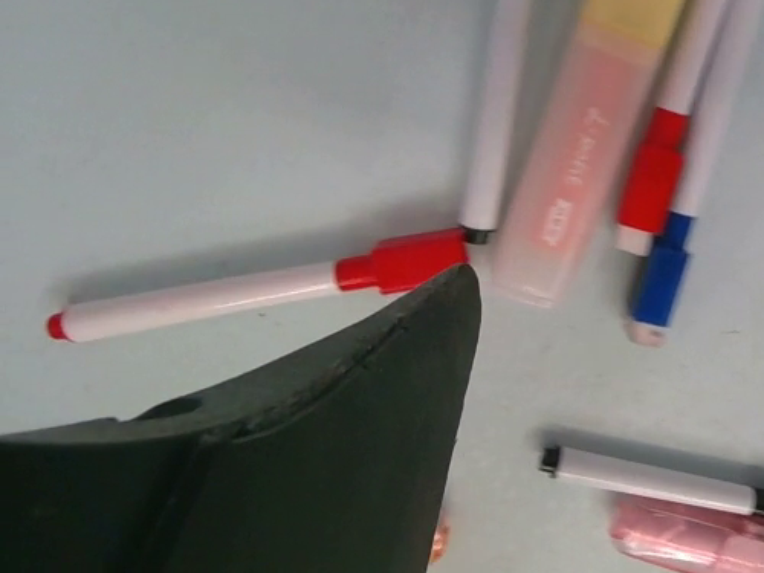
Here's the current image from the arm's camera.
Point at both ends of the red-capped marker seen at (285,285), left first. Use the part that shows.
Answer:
(47,330) and (466,251)
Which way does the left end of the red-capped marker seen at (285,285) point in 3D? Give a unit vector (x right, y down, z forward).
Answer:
x=-0.93, y=0.17, z=0.32
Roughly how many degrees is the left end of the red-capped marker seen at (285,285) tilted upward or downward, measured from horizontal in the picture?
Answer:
11 degrees downward
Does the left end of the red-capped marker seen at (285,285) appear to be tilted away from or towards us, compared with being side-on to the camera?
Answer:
away from us
